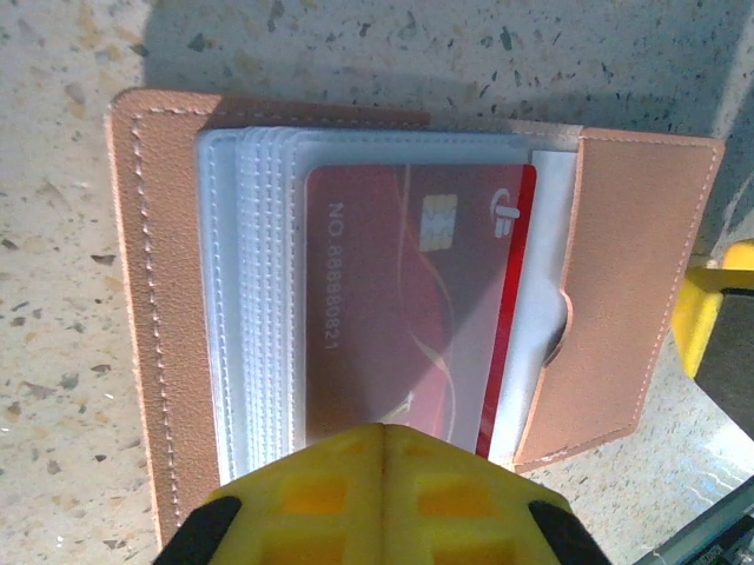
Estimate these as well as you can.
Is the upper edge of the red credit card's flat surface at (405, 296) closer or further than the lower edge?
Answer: closer
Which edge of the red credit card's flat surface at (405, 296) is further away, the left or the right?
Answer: right
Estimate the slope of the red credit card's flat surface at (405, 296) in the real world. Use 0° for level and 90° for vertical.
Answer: 1°
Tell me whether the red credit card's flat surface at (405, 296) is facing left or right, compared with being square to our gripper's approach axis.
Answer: right
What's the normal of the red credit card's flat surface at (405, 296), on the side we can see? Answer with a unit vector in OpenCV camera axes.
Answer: x=0.54, y=0.30, z=-0.79
